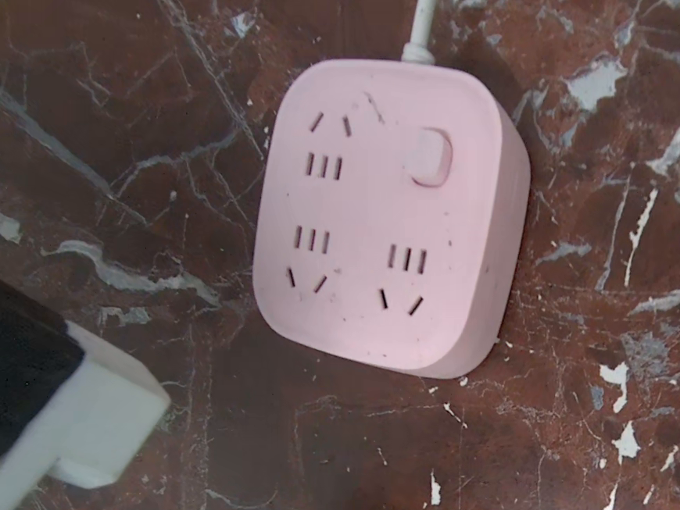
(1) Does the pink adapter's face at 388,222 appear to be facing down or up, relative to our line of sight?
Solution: Up
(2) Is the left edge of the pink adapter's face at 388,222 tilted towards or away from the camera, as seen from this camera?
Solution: Away
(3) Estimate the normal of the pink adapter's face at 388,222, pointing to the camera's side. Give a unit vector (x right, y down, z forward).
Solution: (-0.63, -0.26, -0.73)
